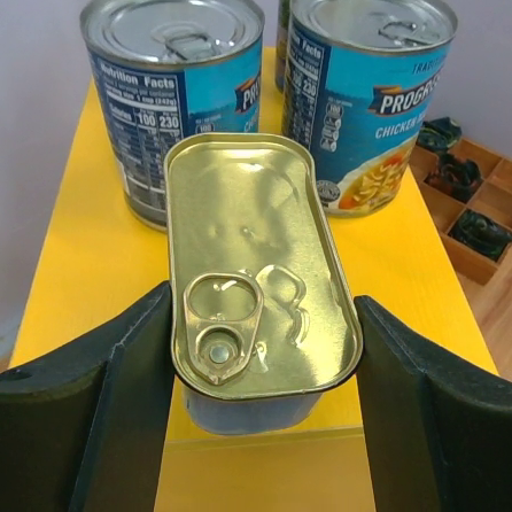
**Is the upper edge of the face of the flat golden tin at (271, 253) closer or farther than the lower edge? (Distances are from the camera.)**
Farther.

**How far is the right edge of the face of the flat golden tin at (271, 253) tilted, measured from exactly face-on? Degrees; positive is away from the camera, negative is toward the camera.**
5

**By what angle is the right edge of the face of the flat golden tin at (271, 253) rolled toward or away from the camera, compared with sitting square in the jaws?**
3° away from the camera.

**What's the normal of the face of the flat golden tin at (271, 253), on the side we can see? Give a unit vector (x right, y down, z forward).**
(0.04, -0.59, -0.81)

